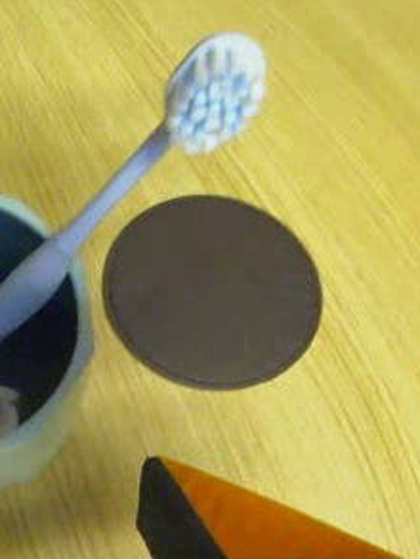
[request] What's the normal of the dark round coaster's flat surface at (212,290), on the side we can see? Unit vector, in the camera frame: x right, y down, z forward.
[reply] [0.25, -0.39, -0.89]
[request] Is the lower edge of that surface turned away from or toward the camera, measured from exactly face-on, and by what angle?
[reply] Toward the camera by 22 deg.
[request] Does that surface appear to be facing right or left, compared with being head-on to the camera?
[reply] Right.
